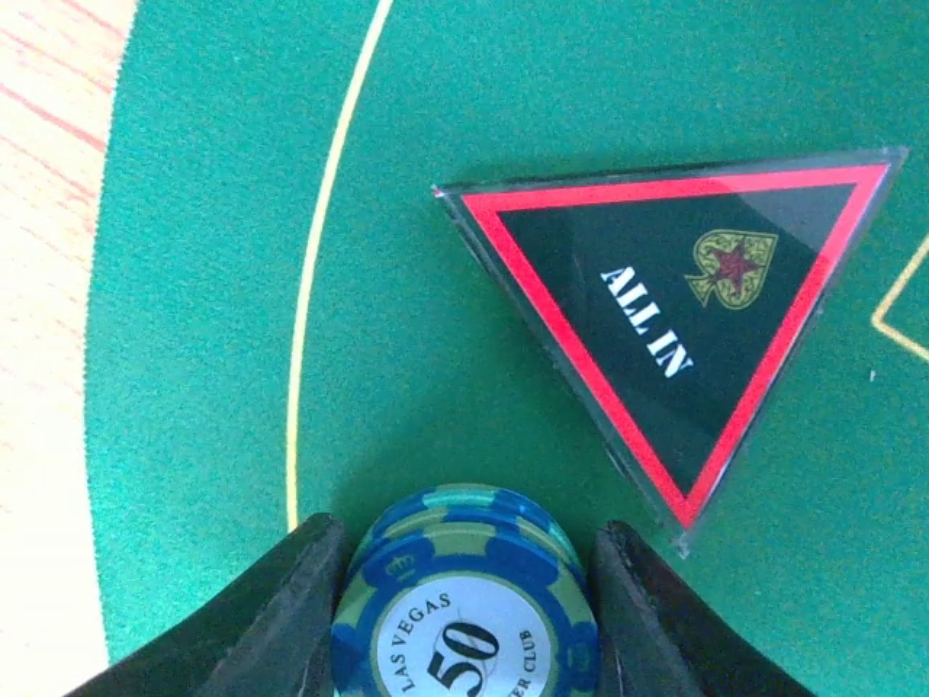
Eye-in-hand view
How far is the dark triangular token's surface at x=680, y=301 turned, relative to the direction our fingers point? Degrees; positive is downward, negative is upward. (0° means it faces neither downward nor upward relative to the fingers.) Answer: -17
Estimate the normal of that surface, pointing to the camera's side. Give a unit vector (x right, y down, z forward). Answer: (-0.01, 0.15, -0.99)
